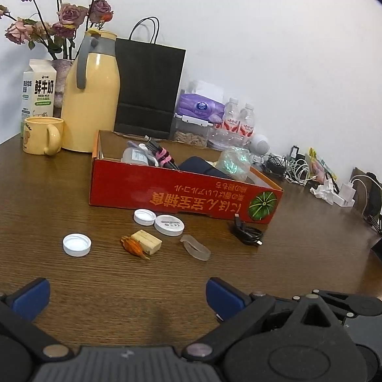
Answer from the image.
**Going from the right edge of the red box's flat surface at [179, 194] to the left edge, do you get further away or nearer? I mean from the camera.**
nearer

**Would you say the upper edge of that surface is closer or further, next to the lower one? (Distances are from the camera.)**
closer

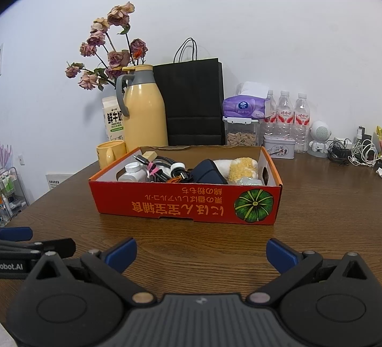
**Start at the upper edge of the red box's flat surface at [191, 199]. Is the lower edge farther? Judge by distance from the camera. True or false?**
true

